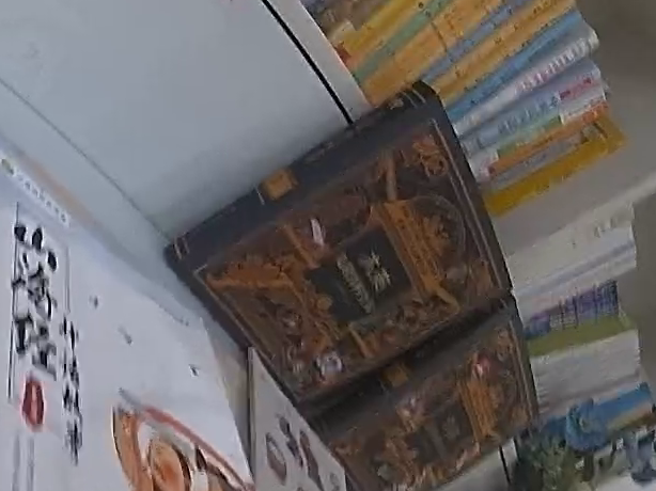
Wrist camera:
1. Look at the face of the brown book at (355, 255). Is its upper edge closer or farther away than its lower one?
Closer.
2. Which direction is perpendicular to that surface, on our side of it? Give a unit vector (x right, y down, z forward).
(0.30, 0.54, -0.79)
